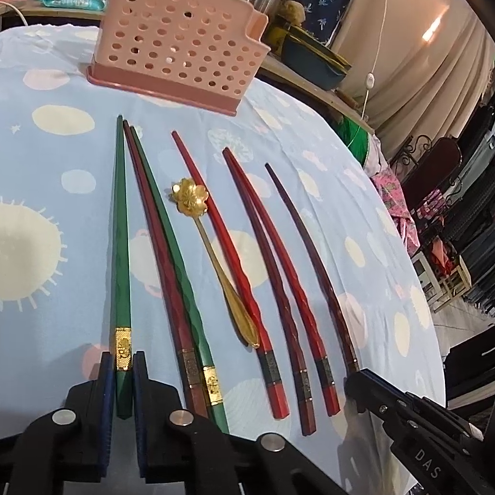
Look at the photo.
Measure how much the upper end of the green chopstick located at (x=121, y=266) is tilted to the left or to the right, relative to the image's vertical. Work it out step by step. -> Ends: upper (x=119, y=115); lower (x=123, y=418)
Result: Left by 1 degree
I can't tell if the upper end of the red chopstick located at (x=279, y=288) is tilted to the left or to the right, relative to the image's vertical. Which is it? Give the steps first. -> Ends: upper (x=224, y=148); lower (x=308, y=435)
Result: Left
